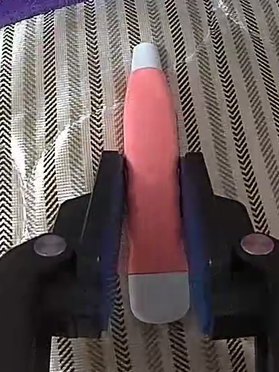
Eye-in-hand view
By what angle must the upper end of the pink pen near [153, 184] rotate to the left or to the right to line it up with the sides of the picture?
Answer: Turn it 2° right.
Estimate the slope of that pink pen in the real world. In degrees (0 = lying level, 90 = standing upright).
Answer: 2°.
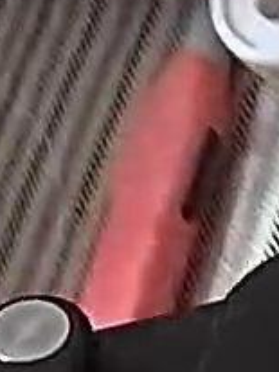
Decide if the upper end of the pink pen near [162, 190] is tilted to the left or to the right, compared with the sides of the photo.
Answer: Right.
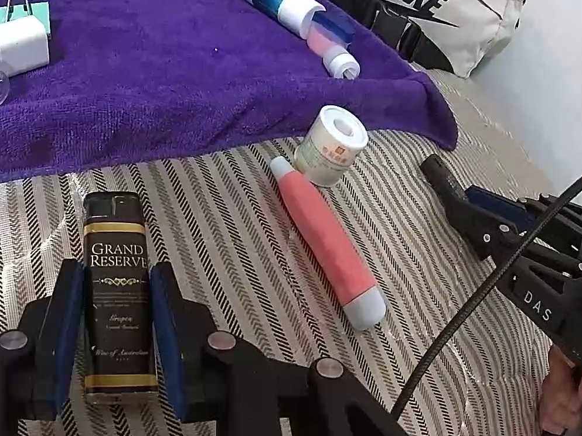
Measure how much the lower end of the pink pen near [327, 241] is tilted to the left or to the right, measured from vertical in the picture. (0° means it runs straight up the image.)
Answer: 31° right.
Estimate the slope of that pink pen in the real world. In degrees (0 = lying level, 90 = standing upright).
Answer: 1°.
